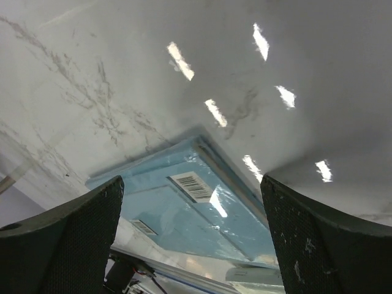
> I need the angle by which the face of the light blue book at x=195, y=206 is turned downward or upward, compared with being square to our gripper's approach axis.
down by 1 degree
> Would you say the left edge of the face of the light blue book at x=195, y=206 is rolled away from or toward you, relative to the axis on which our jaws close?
away
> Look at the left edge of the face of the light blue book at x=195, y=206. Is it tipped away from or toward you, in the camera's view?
away
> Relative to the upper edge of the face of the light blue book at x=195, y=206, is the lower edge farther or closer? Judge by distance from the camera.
farther
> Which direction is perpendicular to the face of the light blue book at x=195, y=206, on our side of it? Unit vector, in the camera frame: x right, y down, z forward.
x=-0.41, y=0.70, z=-0.59
